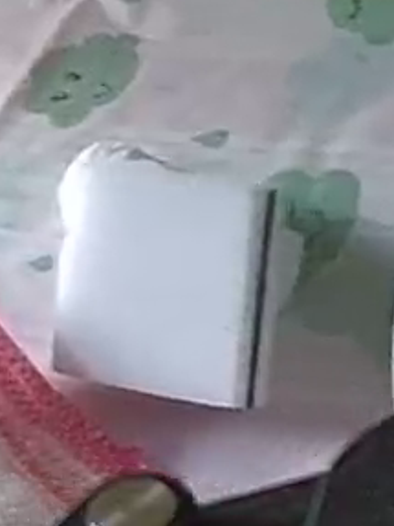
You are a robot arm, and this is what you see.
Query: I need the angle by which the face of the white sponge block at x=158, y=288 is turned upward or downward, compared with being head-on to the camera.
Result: 3 degrees up
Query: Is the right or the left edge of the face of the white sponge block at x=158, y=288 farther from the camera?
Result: Left
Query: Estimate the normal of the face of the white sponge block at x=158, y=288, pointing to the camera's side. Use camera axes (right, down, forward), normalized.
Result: (-0.38, -0.07, -0.92)
